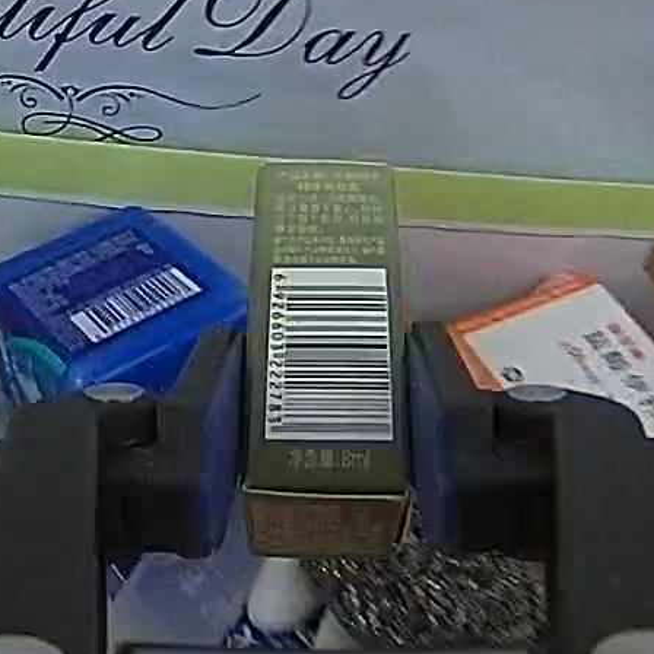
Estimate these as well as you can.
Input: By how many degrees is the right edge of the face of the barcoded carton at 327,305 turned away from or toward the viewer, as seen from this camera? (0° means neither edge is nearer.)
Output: 0 degrees
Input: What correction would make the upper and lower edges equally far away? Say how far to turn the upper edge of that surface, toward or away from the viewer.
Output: Turn it toward the viewer by 35 degrees
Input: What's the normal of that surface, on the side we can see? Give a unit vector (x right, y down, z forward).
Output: (0.00, -0.56, -0.83)
